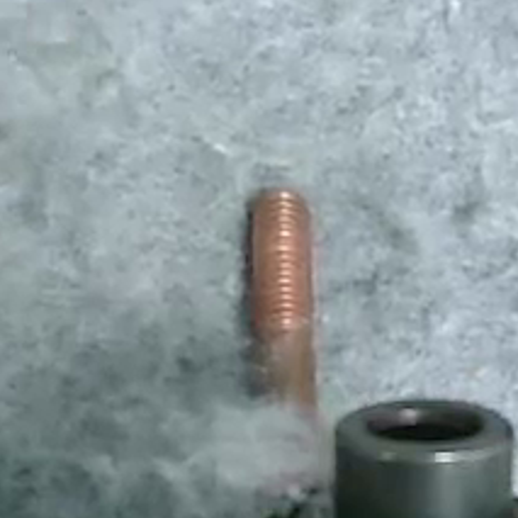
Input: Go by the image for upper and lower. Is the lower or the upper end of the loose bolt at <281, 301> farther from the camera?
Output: the upper end
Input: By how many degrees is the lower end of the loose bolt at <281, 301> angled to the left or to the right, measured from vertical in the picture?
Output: 3 degrees to the right
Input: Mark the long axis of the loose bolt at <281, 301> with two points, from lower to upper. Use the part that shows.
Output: <287, 413> and <274, 188>
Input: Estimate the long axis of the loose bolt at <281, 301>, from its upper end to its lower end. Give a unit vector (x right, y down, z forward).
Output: x=0.04, y=0.90, z=-0.44
